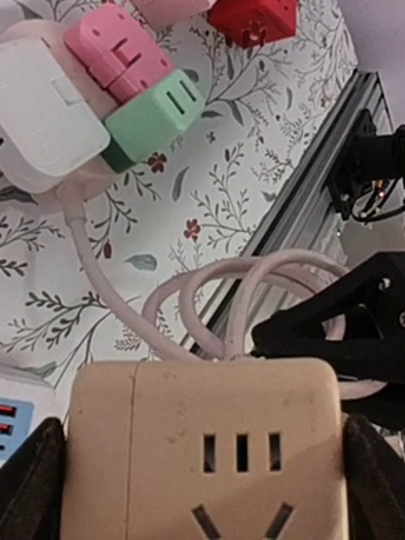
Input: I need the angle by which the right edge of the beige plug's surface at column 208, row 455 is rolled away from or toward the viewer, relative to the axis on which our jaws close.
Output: 1° toward
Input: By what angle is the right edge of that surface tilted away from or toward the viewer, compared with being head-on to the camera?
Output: 0°
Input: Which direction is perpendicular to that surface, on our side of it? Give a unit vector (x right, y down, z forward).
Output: [-0.01, -0.34, -0.94]
